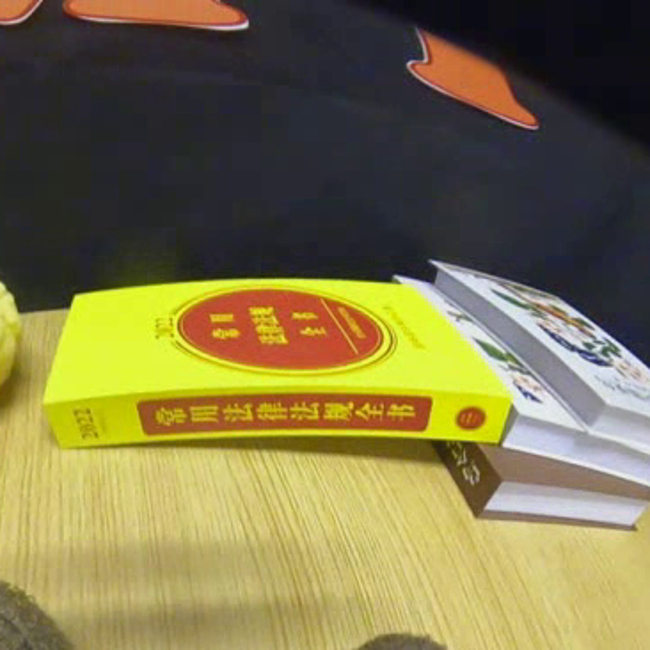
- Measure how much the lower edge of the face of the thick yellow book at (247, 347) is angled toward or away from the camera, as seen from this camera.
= 58° toward the camera
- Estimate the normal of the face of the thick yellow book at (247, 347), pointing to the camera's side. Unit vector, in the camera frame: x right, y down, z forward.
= x=0.05, y=-0.88, z=-0.48
